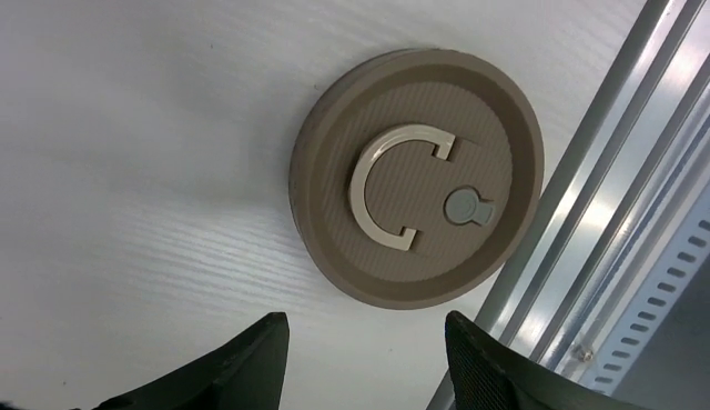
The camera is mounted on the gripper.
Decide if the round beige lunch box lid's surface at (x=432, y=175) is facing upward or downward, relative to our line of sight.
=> Down.
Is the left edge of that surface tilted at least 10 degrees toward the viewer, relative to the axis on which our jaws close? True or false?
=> True.
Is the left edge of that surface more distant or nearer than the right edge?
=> Nearer.
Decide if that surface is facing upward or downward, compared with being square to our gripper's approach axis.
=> Up.
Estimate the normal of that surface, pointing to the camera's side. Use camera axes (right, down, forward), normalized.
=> [0.29, 0.27, -0.92]
